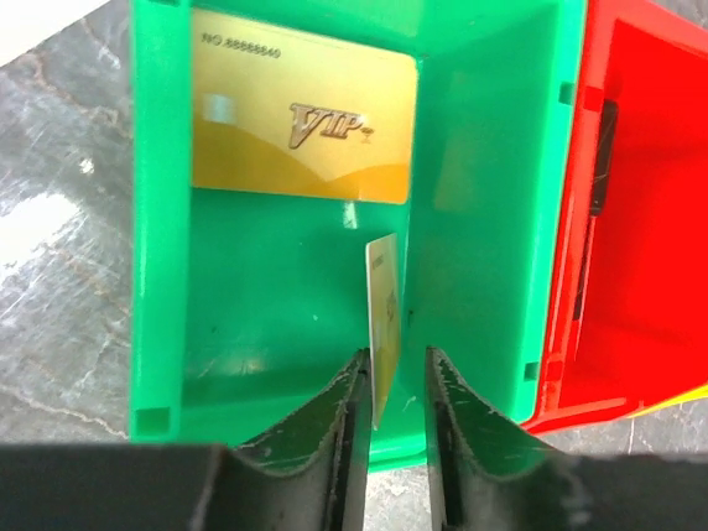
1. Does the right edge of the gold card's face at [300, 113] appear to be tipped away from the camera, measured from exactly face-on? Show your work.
Normal (right, down, forward): (0.40, 0.17, -0.90)
Result: yes
